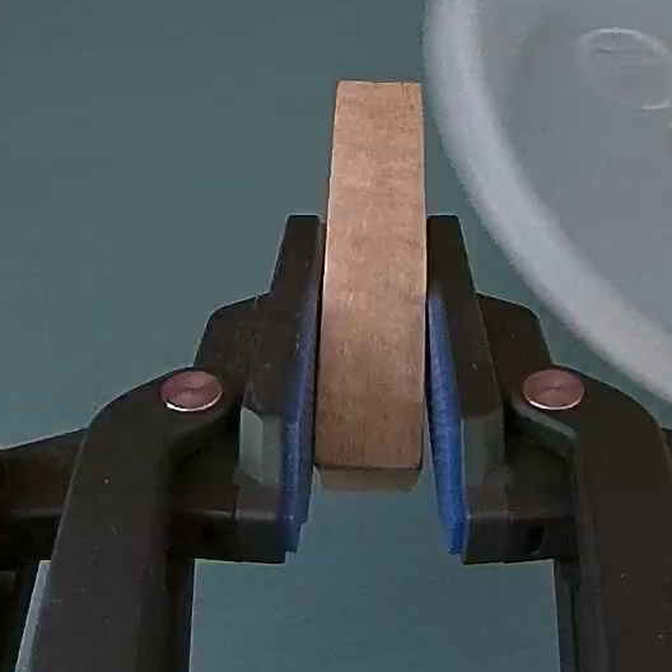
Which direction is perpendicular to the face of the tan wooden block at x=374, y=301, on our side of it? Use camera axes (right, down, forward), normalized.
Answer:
(0.07, -0.34, -0.94)
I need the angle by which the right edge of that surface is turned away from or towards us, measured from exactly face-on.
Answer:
7 degrees away
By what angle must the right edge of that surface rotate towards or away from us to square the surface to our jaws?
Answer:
turn it 6 degrees towards us
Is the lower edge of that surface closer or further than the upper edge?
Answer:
closer
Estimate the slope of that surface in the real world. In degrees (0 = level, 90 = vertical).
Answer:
2 degrees
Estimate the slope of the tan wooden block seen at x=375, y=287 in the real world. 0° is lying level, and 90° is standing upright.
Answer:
2 degrees
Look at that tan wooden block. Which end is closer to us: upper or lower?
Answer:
lower
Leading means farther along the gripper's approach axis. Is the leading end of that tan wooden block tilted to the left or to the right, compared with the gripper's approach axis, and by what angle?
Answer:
2 degrees right
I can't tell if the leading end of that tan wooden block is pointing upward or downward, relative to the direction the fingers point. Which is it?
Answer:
up
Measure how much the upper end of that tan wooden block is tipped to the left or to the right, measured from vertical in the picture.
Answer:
2 degrees right
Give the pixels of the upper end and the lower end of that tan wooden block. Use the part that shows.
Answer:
x=381, y=82 and x=369, y=490
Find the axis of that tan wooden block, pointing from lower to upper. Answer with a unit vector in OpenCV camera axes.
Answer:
(0.05, -0.94, 0.34)
